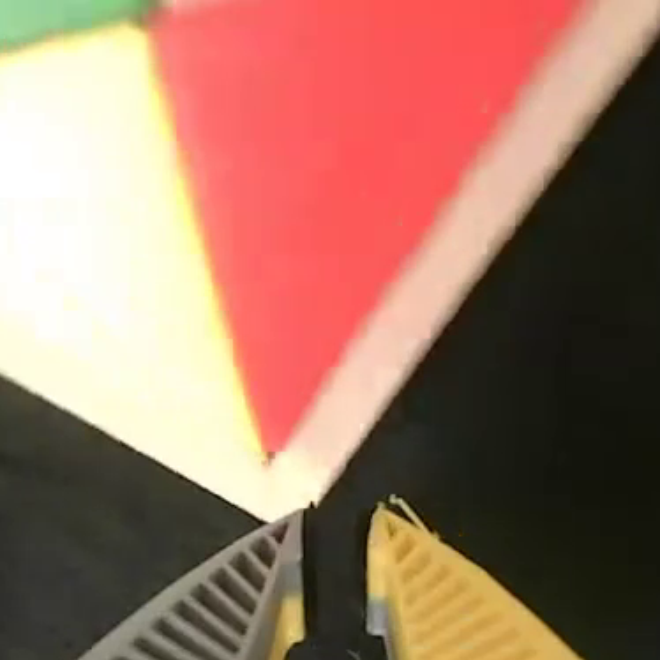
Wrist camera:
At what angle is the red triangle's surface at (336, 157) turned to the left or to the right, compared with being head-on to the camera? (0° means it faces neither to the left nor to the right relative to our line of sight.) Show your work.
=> Normal (right, down, forward): [-0.06, 0.26, -0.96]
Result: 3 degrees to the left
